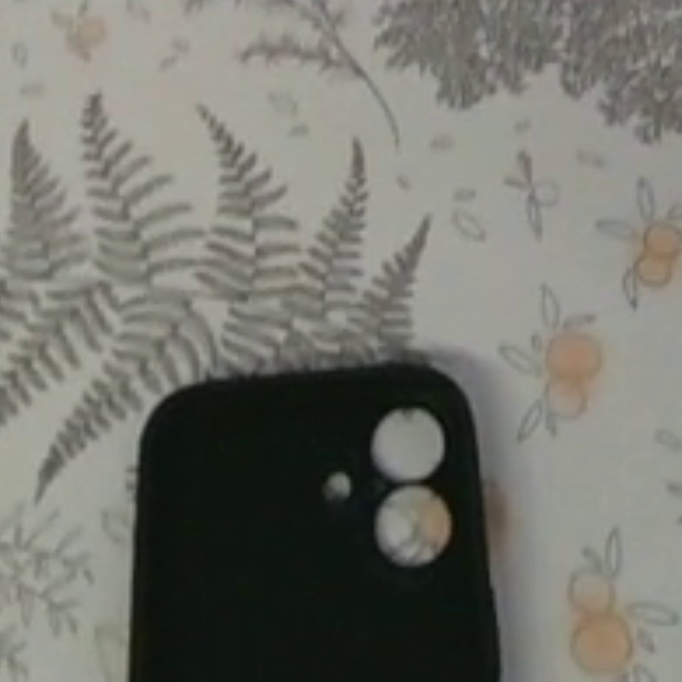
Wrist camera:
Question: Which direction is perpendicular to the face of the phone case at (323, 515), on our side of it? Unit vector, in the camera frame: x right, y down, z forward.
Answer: (-0.06, -0.33, -0.94)

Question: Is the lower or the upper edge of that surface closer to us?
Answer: Lower

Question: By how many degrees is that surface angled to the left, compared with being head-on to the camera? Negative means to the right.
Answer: 4

